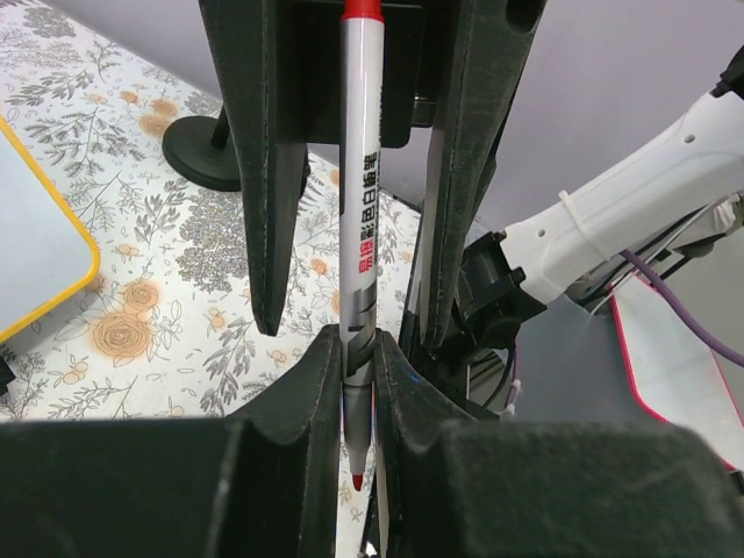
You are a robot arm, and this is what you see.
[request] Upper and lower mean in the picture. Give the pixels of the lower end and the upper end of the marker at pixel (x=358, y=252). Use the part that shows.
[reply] (x=356, y=489) and (x=361, y=0)
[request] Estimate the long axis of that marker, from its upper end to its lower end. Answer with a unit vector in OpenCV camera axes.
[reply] [-0.02, 0.98, 0.21]
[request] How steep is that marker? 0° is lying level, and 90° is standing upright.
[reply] 47 degrees
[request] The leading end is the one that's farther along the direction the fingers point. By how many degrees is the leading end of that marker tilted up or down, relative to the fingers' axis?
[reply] up by 52 degrees
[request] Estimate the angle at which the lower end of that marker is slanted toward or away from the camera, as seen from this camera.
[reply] away from the camera by 11 degrees
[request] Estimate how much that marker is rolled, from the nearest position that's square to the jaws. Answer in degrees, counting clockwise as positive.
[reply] 1
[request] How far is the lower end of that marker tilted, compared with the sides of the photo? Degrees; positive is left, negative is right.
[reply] 1
